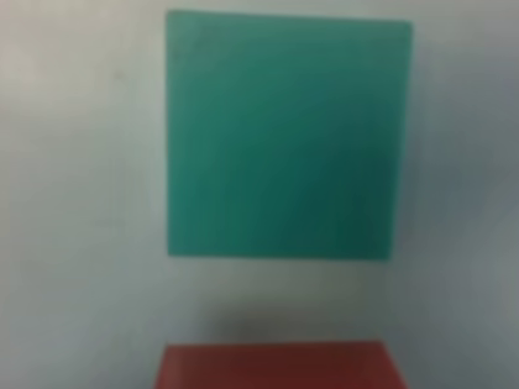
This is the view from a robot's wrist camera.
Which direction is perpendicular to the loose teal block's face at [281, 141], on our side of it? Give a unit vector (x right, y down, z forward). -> (0.12, 0.15, -0.98)
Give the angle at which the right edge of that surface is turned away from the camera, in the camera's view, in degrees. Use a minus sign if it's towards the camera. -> 9
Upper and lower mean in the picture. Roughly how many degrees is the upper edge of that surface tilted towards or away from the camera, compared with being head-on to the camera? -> 5° towards.
